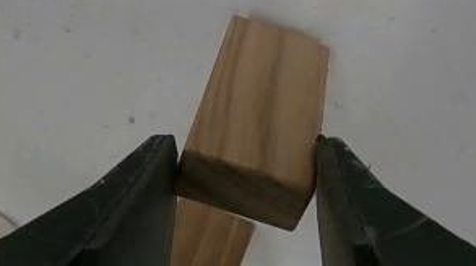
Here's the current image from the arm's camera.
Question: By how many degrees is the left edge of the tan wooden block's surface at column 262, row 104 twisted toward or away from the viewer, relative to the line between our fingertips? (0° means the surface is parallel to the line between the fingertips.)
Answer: Toward by 15°.

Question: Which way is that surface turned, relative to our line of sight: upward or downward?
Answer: Up.

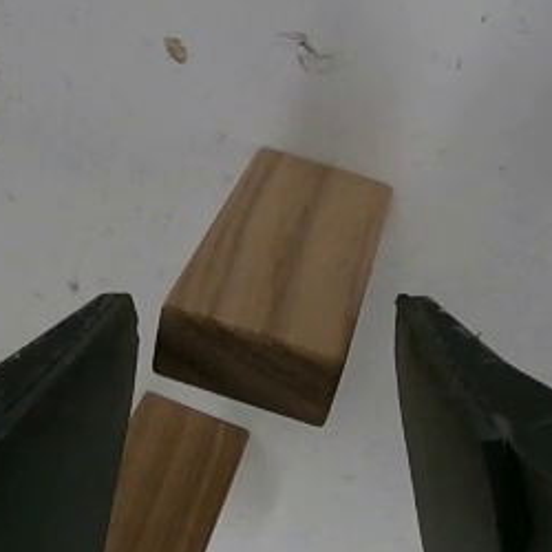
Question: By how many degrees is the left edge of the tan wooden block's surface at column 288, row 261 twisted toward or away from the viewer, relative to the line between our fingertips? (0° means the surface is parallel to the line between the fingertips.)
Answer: Toward by 13°.

